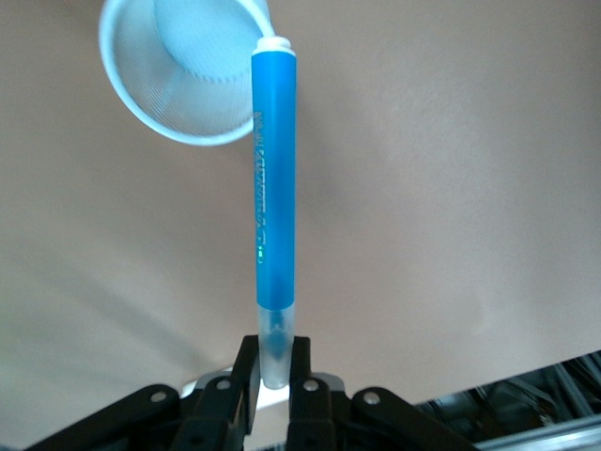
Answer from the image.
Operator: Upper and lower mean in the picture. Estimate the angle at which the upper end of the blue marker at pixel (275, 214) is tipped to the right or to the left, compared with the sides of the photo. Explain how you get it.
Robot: Ends: upper (273, 36); lower (277, 388)
Result: 1 degree left.
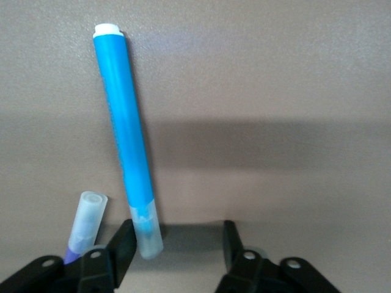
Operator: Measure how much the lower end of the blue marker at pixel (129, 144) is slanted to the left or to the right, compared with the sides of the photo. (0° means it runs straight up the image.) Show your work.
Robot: Ends: lower (153, 257); upper (106, 23)
Result: 11 degrees right.
